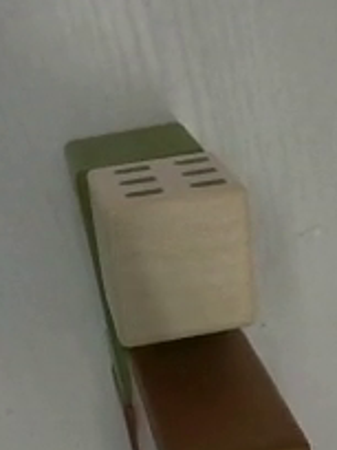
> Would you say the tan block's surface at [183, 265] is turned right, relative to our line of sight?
yes
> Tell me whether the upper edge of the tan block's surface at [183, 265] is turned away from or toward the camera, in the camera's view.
toward the camera
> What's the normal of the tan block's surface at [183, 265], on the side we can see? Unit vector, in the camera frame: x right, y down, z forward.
x=0.11, y=0.40, z=-0.91
